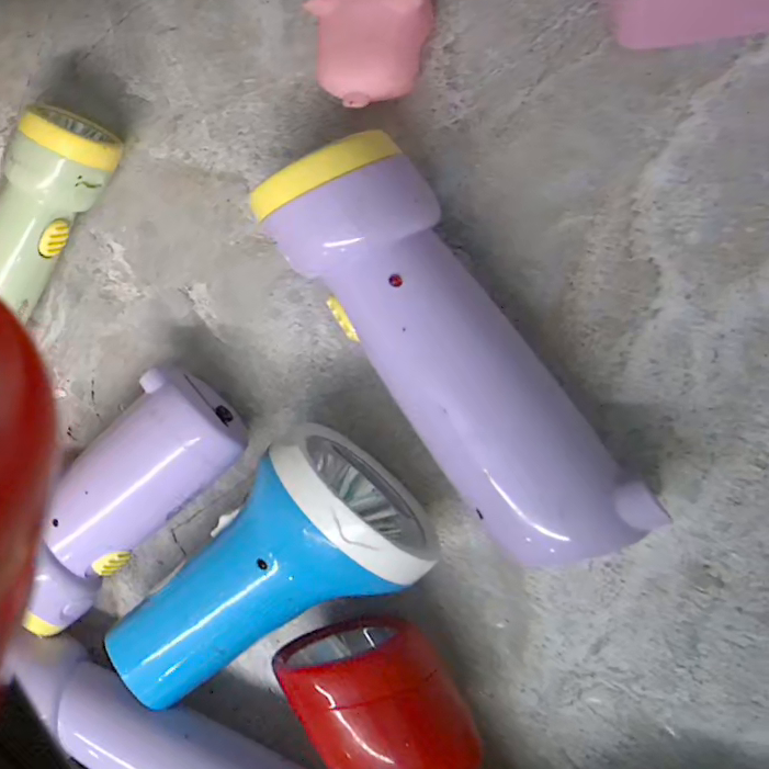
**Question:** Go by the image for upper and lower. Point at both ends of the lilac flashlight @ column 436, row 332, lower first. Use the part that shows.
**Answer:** column 592, row 559 and column 313, row 153

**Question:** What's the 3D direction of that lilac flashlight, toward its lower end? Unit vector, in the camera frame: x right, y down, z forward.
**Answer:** x=0.43, y=0.90, z=0.09

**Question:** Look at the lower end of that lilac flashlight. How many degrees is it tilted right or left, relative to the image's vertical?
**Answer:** right by 34°

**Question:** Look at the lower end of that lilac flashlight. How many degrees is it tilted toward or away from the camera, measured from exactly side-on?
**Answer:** away from the camera by 4°

